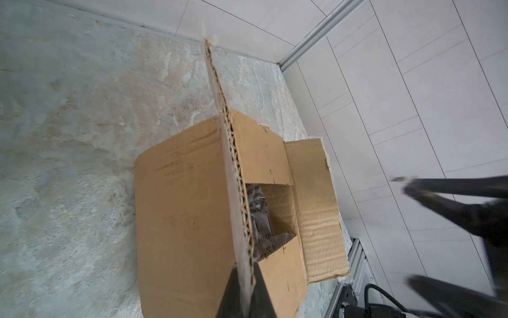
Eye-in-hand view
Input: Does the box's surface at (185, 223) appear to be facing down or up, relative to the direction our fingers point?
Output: up
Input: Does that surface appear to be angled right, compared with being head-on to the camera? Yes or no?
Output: no
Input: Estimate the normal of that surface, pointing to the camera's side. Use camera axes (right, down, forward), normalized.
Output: (-0.53, -0.10, -0.84)
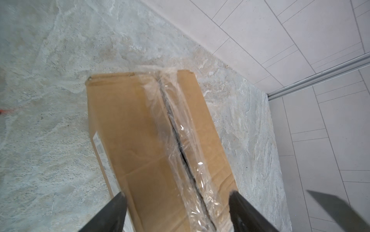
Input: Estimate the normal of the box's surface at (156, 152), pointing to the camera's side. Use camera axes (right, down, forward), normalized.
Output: (0.57, -0.26, -0.78)
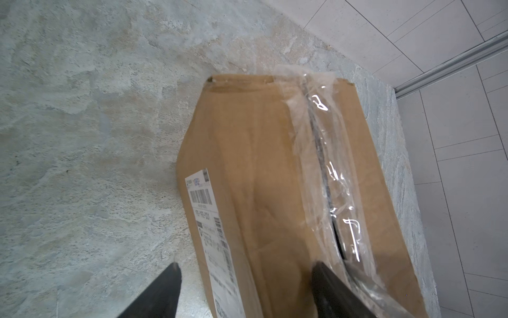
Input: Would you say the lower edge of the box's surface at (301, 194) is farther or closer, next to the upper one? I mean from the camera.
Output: closer
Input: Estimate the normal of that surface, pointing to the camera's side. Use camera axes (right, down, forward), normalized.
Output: (0.43, -0.26, -0.86)
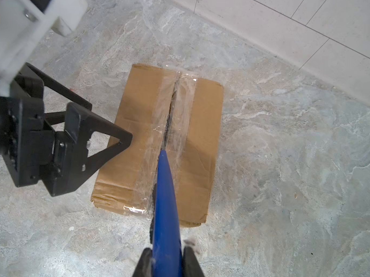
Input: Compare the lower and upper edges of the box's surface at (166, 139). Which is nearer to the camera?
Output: lower
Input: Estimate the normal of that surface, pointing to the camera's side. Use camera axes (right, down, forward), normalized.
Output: (0.21, -0.37, -0.90)
